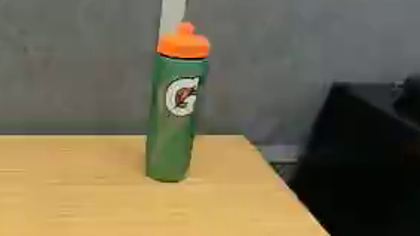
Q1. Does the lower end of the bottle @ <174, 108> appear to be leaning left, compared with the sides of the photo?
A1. Yes

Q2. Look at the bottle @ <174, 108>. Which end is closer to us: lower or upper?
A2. The upper end

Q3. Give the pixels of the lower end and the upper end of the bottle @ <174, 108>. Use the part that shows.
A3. <163, 181> and <187, 22>

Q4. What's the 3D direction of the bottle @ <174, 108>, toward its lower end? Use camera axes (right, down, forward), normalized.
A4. [-0.17, 0.94, 0.31]

